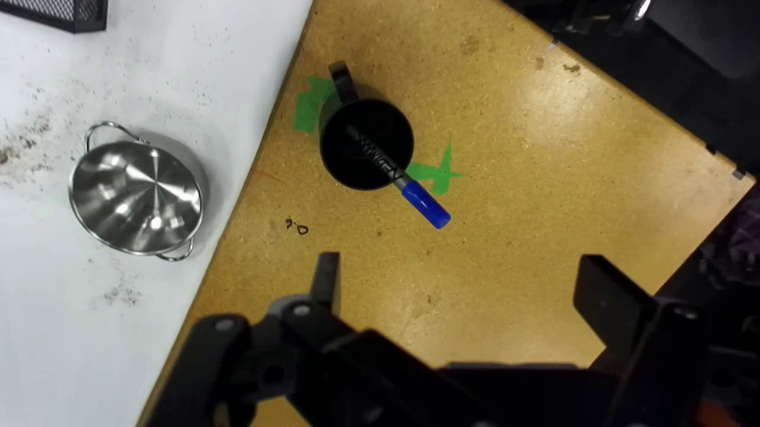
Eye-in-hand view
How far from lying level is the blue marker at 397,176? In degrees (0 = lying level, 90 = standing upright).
45 degrees
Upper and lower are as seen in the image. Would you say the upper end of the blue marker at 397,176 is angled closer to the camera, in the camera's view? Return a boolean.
false
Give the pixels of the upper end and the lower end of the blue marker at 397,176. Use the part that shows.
348,126 and 445,225
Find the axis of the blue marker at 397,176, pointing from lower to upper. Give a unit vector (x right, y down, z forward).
(-0.63, -0.68, 0.37)
